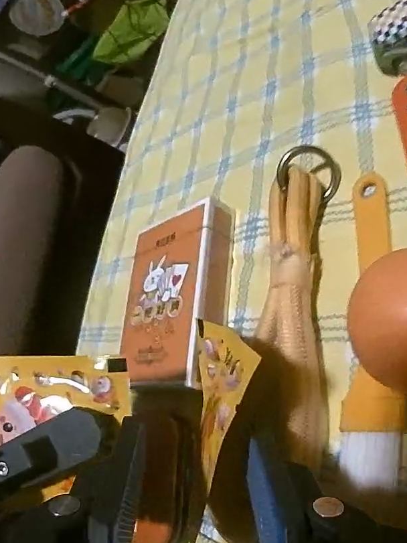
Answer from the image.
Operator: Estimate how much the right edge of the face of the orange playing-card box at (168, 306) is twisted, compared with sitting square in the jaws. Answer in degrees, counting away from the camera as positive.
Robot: -47
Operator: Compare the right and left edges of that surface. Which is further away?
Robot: left
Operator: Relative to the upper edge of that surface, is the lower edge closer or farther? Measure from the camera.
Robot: closer
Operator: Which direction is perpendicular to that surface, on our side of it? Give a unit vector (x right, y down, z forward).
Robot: x=-0.71, y=-0.33, z=-0.62
